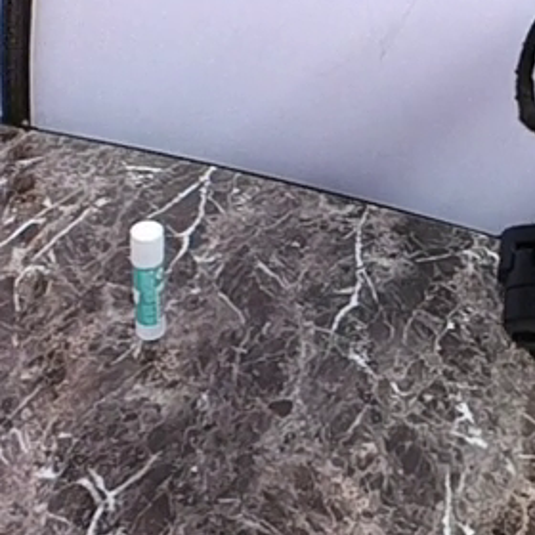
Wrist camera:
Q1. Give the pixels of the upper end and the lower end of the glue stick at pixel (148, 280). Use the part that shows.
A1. (146, 220) and (151, 339)

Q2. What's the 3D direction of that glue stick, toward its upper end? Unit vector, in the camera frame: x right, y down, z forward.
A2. (0.07, -0.81, -0.58)

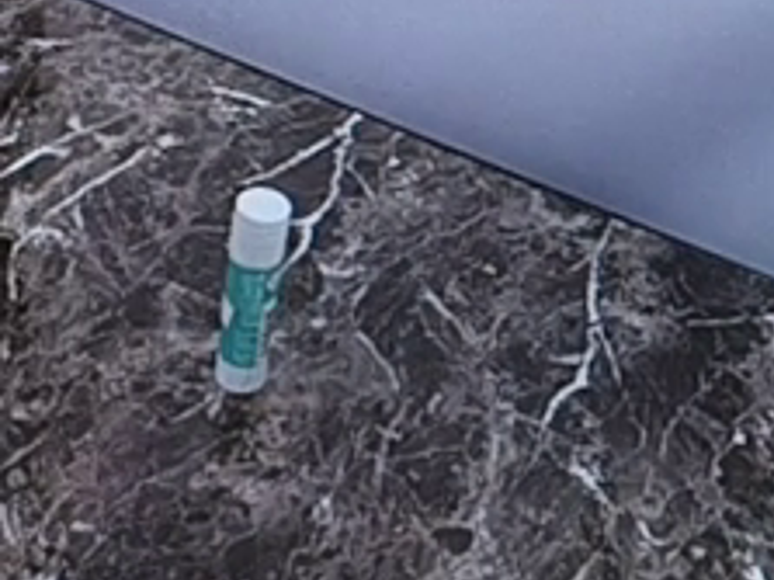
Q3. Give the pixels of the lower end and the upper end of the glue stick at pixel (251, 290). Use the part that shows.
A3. (237, 392) and (268, 188)

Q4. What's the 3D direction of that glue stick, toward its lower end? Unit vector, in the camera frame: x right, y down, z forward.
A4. (-0.20, 0.80, 0.56)

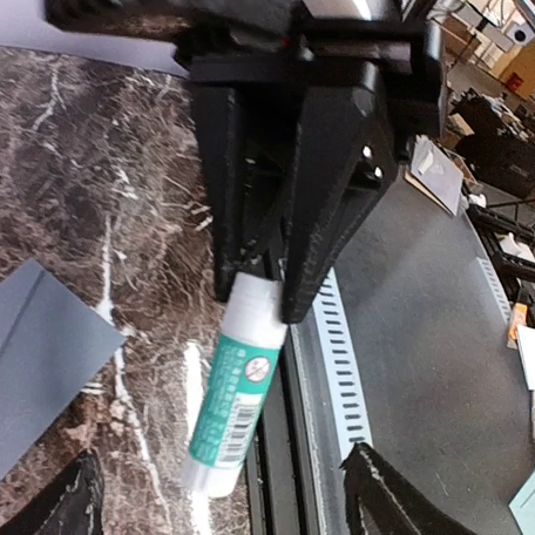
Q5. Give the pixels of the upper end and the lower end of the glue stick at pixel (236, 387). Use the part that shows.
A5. (267, 279) and (202, 494)

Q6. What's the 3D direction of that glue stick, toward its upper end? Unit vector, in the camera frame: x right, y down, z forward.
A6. (0.26, -0.97, -0.01)

